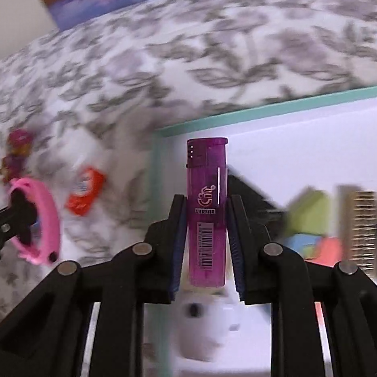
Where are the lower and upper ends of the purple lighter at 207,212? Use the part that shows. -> 208,288 and 206,137
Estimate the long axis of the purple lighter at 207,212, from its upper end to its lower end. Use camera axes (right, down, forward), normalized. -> (0.00, 1.00, -0.03)
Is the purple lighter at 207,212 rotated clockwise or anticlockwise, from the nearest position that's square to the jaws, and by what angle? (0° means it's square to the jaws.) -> 1 degree anticlockwise
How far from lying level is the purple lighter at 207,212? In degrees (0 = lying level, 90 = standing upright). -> 13 degrees
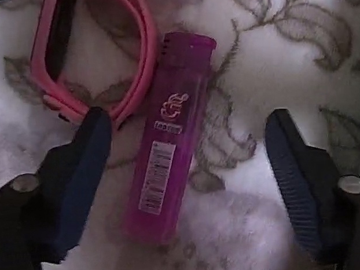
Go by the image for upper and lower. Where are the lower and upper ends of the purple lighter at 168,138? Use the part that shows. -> 145,241 and 191,33
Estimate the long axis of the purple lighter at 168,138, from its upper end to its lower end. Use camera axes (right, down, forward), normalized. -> (-0.21, 0.98, 0.01)
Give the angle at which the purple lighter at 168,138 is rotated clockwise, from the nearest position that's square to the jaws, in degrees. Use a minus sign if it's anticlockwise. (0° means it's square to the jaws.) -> 14
